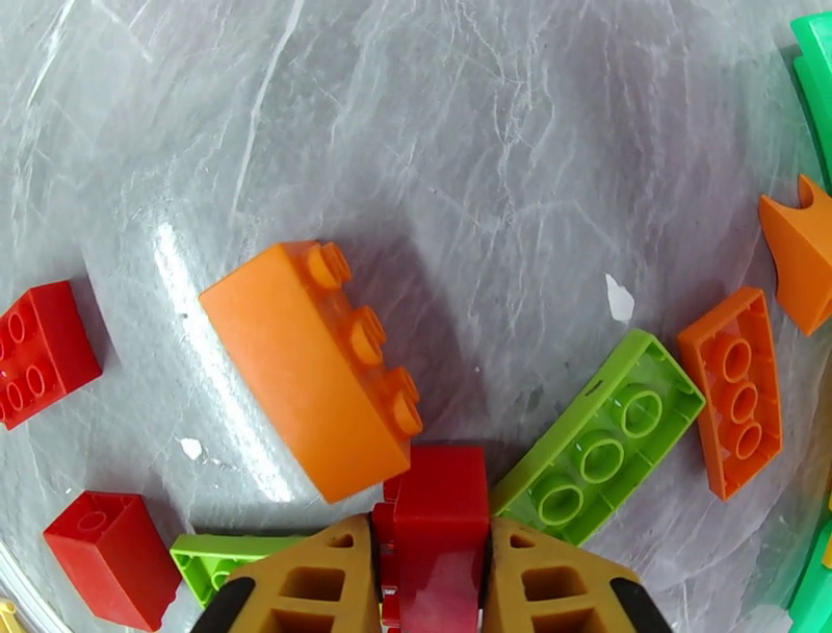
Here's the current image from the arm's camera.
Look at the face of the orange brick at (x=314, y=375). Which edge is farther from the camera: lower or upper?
lower
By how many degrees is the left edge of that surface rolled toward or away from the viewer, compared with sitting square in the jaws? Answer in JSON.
{"direction": "toward", "degrees": 4}
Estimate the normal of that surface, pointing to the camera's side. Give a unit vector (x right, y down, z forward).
(0.05, 0.18, -0.98)
